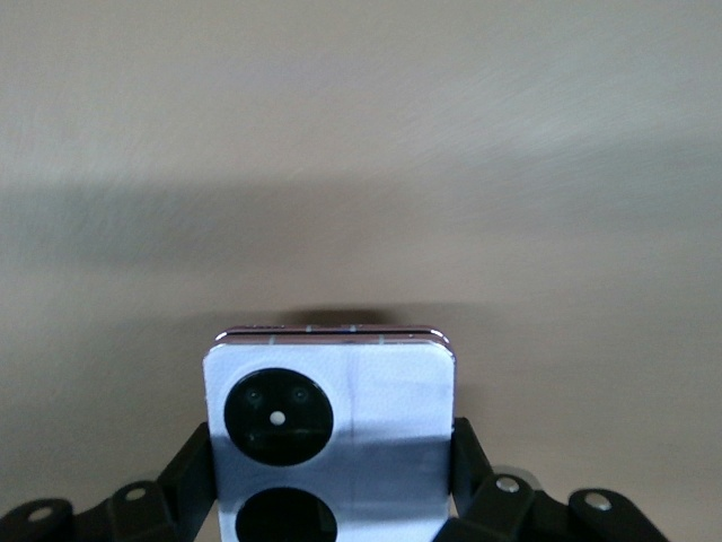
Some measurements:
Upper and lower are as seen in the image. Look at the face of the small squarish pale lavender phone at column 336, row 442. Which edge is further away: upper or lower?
The lower edge
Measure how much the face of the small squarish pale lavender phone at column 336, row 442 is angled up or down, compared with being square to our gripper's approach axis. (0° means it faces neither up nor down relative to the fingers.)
Down by 6°
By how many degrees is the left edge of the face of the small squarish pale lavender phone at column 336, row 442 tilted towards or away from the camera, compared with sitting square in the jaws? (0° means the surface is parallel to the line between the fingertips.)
Towards the camera by 2°
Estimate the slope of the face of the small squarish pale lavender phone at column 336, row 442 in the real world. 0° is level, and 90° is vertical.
2°
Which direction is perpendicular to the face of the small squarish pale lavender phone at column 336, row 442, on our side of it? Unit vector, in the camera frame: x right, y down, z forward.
[0.03, 0.21, -0.98]
